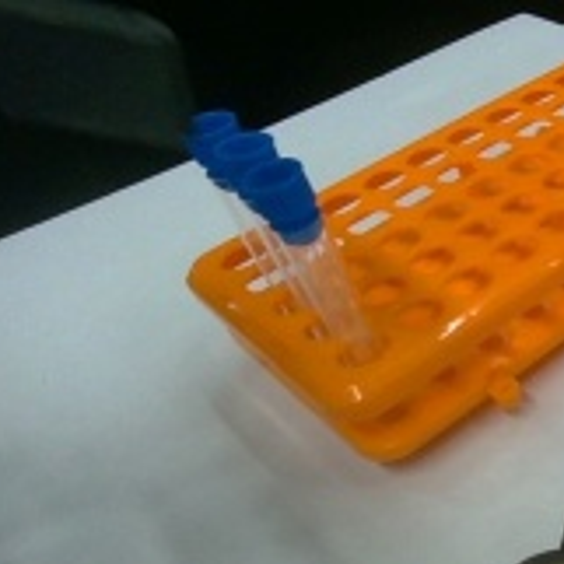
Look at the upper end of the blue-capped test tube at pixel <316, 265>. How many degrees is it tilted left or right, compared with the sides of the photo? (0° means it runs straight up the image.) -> 26° left
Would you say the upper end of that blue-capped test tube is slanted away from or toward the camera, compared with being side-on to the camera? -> Toward the camera
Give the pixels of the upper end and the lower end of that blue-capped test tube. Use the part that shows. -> <267, 162> and <361, 360>
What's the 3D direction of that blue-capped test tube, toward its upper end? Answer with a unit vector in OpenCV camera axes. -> (-0.34, -0.74, -0.58)
